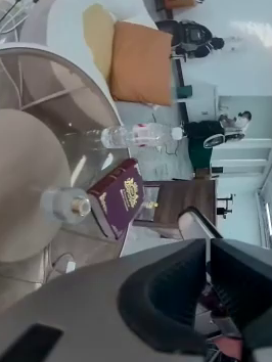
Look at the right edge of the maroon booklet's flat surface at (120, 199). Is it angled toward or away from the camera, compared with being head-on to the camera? away from the camera
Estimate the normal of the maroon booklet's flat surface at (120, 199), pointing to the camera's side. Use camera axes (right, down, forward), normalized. [0.86, 0.00, -0.52]
